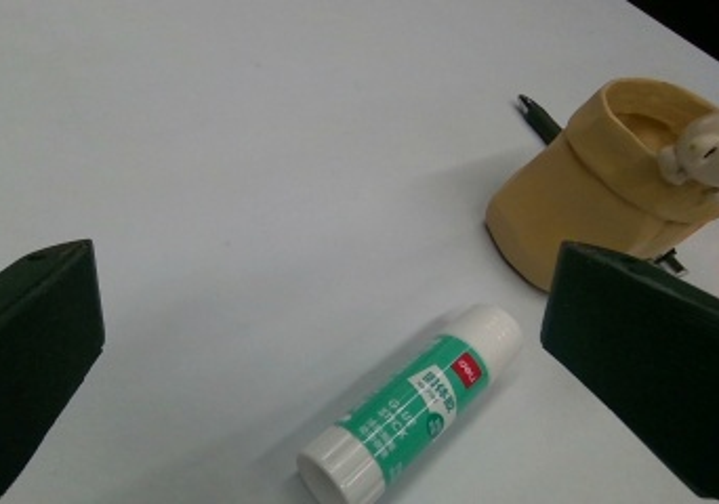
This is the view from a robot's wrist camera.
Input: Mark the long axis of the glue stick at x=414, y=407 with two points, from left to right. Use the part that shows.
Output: x=315, y=497 and x=511, y=317
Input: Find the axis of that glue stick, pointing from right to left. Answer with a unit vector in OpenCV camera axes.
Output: x=-0.68, y=0.41, z=-0.60
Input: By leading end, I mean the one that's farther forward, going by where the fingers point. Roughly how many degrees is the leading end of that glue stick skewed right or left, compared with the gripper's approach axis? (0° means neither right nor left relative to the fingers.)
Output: 52 degrees right.
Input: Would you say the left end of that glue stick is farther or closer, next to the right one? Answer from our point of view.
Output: Closer.
